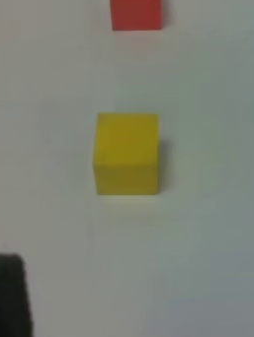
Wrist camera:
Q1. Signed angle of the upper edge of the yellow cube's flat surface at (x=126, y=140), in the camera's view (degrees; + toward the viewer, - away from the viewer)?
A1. -35

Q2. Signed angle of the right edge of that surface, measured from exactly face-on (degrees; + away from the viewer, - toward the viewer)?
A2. -3

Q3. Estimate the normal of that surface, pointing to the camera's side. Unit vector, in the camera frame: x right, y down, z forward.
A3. [-0.04, -0.53, -0.85]

